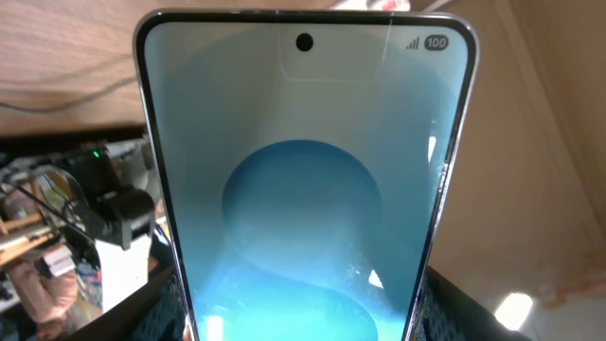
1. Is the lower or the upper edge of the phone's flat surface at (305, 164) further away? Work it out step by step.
Normal (right, down, forward): [-0.02, 0.38, -0.92]
Result: Lower
